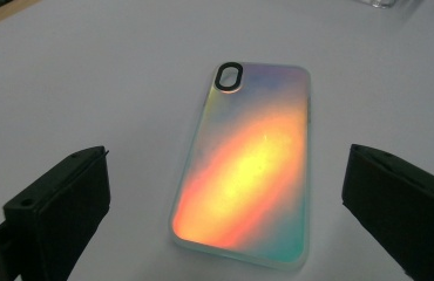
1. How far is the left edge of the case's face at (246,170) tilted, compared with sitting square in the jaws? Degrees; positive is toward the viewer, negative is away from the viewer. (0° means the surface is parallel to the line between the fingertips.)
-6
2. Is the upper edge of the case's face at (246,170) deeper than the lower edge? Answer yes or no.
yes
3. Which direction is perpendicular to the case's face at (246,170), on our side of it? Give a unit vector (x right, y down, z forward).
(-0.05, -0.56, -0.83)
